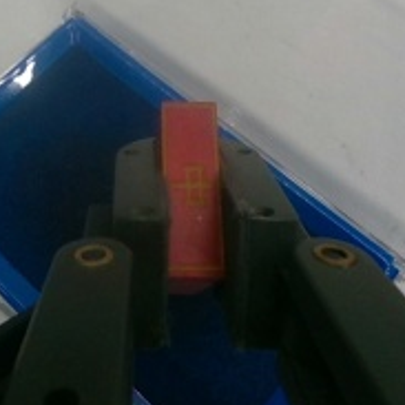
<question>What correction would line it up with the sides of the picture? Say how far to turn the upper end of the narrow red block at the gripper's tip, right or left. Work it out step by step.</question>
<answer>Ends: upper (185, 101); lower (200, 293)
Result: turn it 4° right</answer>
